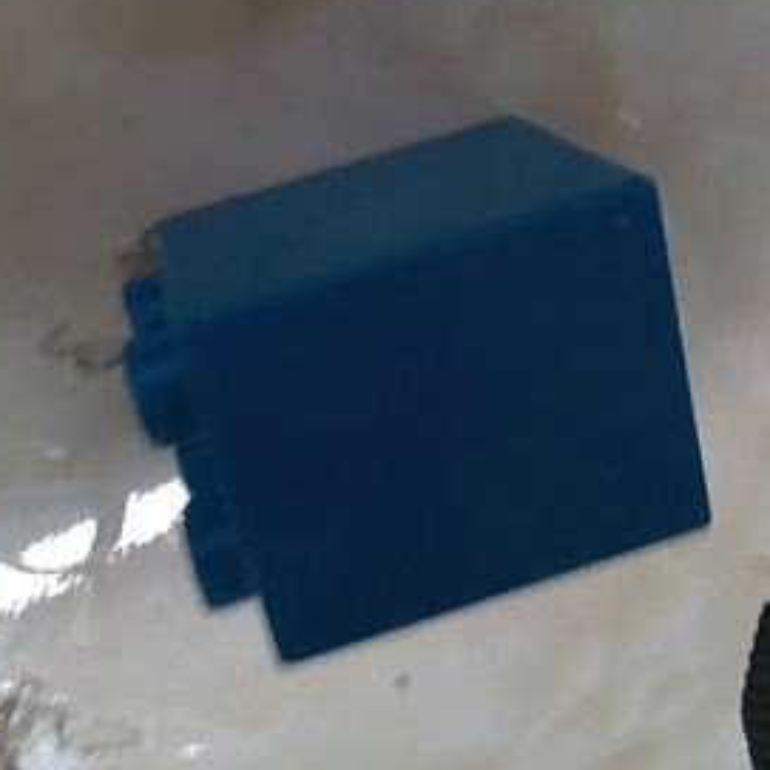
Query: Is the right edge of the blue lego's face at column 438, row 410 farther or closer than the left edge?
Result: farther
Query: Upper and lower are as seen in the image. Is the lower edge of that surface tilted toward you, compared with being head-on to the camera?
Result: no
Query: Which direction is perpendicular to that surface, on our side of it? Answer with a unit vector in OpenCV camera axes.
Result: x=0.23, y=0.36, z=-0.90
